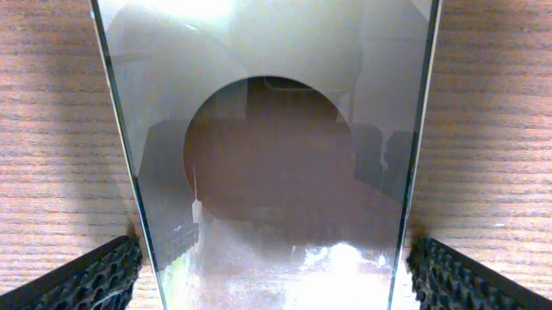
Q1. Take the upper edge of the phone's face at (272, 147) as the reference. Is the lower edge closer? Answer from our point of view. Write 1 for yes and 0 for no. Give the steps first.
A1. Normal (right, down, forward): [-0.04, 0.37, -0.93]
Result: 0

